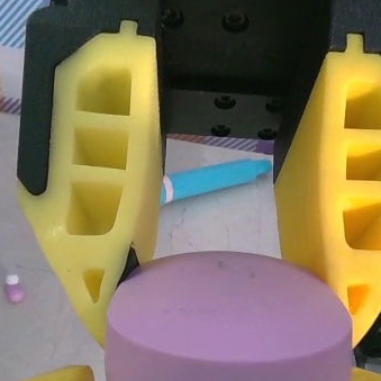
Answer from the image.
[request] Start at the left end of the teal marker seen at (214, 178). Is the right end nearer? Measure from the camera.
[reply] no
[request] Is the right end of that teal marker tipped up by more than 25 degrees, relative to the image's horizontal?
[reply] no
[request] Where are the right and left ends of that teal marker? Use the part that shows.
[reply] (271, 164) and (157, 191)
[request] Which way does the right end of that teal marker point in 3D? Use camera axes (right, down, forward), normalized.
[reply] (0.84, -0.21, 0.51)
